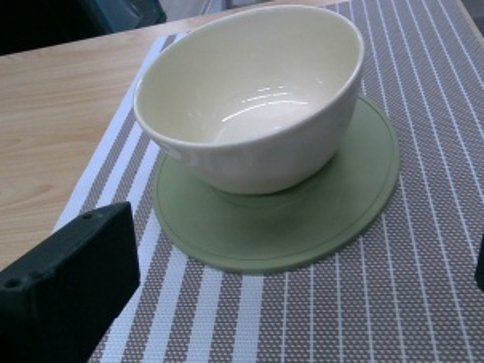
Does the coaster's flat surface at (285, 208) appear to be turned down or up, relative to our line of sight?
Up.
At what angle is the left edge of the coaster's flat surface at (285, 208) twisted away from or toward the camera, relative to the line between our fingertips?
Away by 12 degrees.
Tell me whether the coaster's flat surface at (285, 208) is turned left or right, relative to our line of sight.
Left.
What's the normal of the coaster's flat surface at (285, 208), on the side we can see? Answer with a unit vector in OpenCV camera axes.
[-0.28, -0.63, -0.72]
